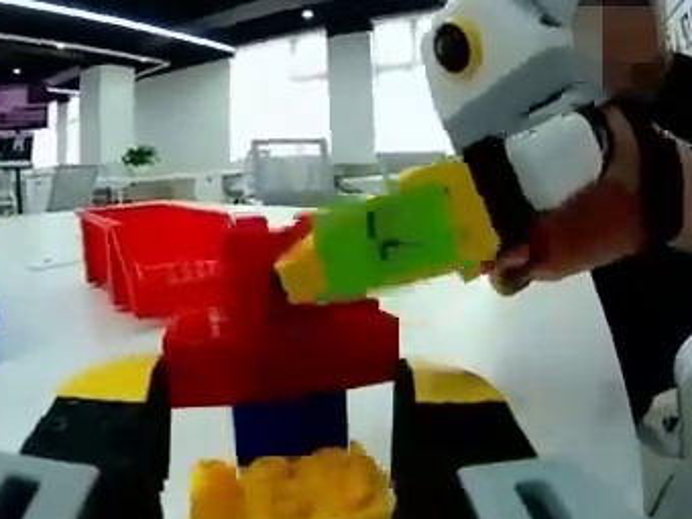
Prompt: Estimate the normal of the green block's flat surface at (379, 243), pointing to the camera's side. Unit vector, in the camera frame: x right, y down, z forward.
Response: [0.15, -0.03, -0.99]

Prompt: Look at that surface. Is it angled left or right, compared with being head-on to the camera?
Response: right

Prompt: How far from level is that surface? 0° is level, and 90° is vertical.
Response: 75 deg

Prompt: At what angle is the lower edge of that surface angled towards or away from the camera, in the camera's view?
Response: towards the camera by 4 deg

